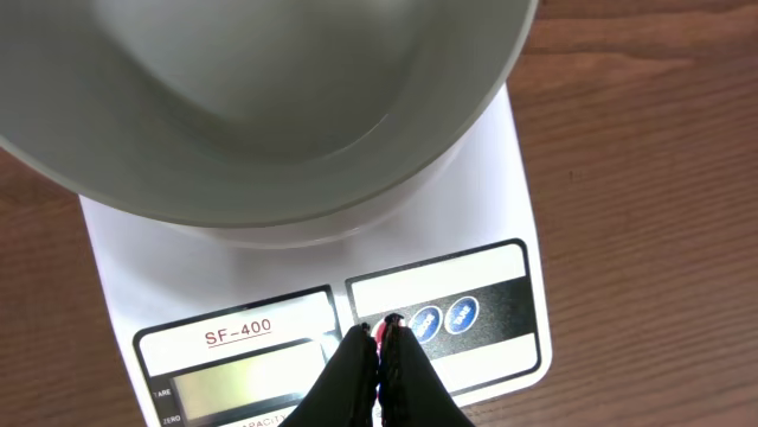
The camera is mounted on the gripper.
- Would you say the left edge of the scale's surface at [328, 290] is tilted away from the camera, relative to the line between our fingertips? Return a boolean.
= false
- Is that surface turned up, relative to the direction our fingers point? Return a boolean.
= true
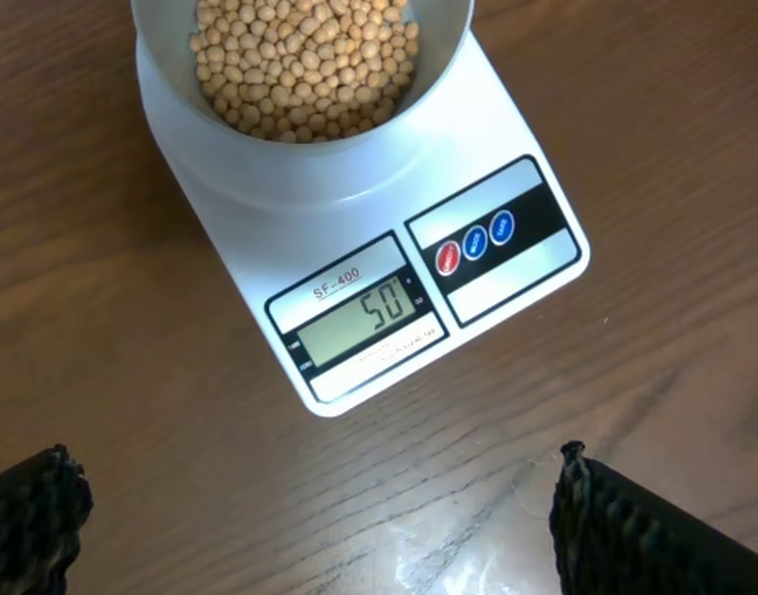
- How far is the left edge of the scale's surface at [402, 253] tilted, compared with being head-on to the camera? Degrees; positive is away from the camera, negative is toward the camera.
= -12
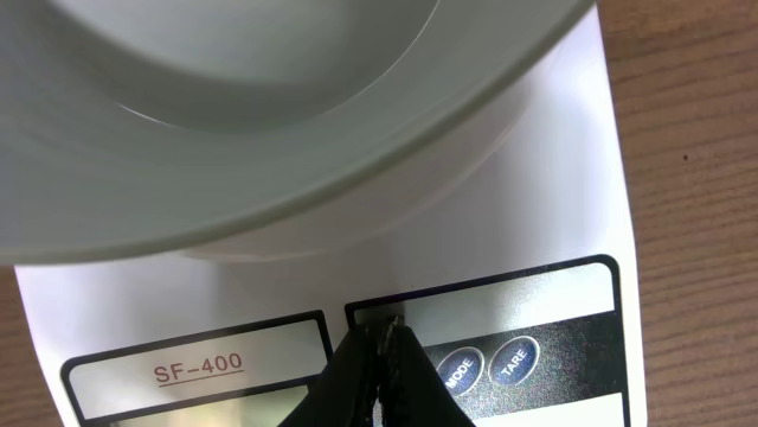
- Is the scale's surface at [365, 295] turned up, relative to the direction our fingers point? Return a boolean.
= true
